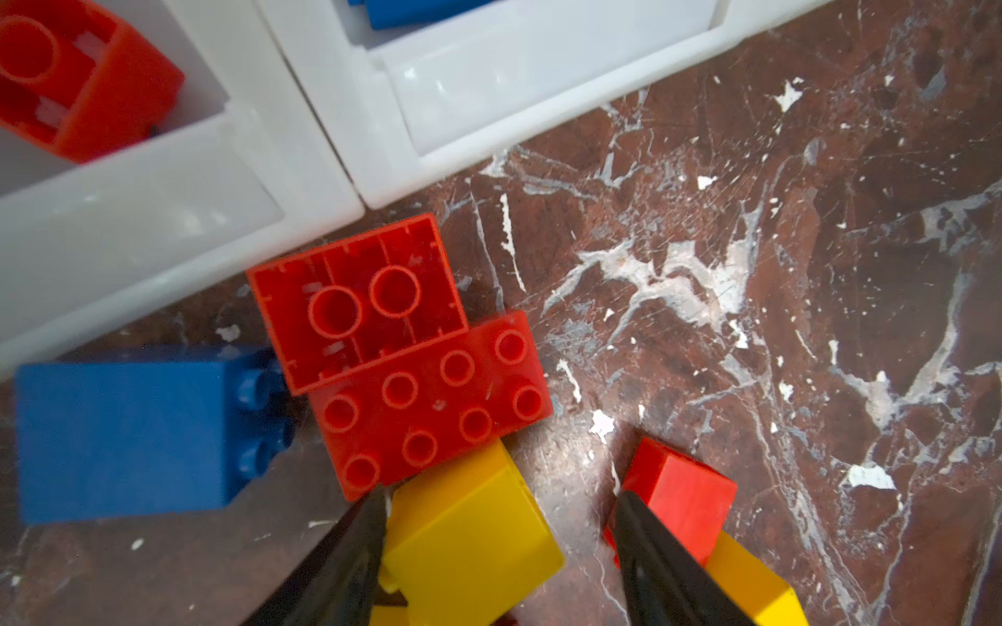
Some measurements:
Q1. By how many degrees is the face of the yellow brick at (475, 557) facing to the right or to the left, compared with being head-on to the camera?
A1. 7° to the right

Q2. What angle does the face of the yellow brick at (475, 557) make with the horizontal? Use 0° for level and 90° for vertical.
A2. 2°

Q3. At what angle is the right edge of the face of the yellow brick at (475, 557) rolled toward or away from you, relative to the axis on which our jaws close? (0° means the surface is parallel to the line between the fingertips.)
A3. 8° away from me

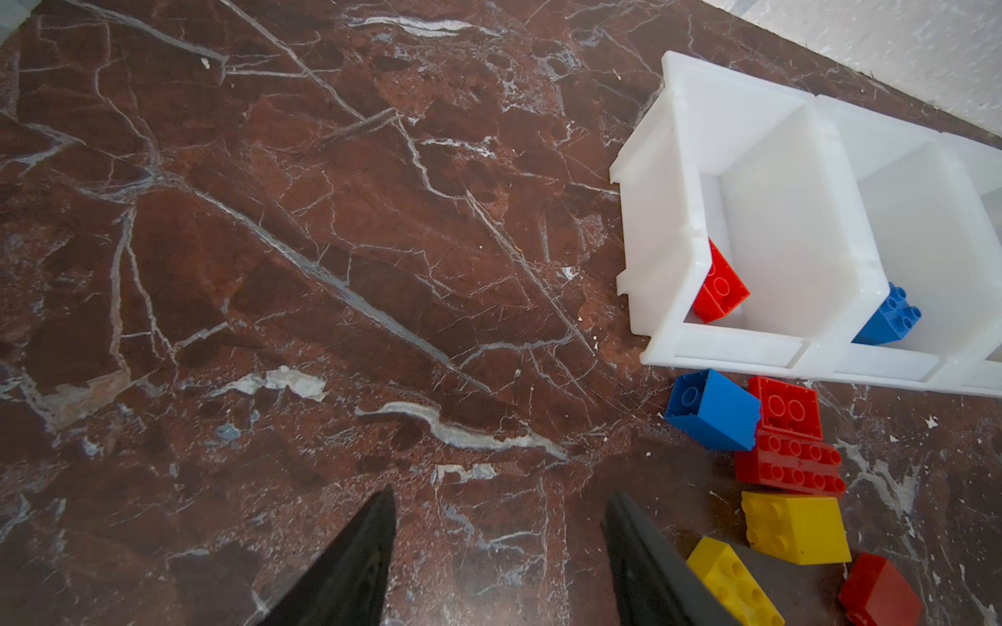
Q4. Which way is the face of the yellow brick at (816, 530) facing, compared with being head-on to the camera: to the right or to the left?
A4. to the right

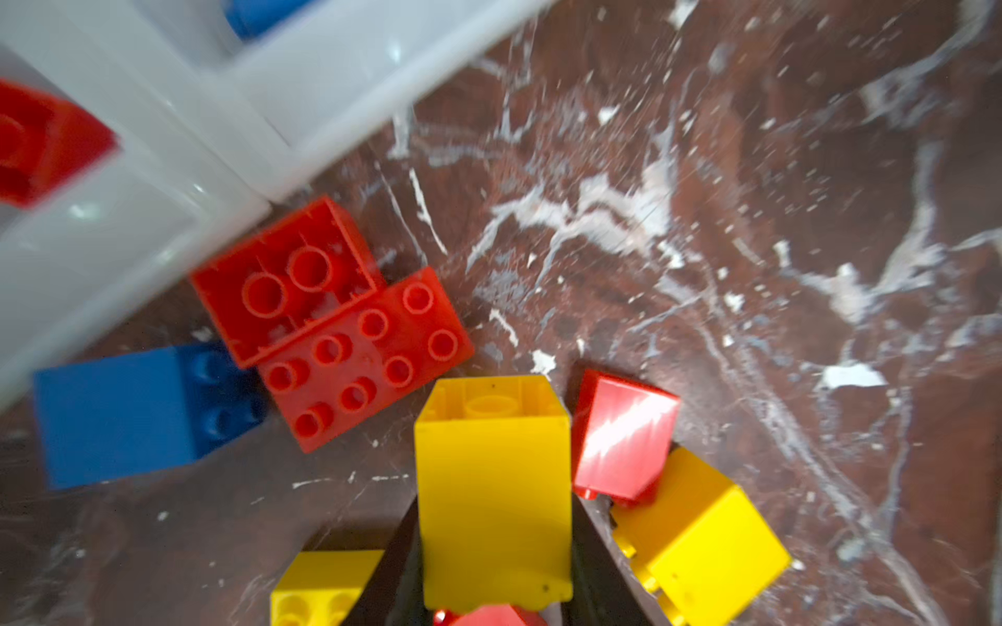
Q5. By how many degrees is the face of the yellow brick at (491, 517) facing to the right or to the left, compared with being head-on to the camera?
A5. 0°

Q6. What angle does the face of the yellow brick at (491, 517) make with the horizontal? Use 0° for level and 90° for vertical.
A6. 4°

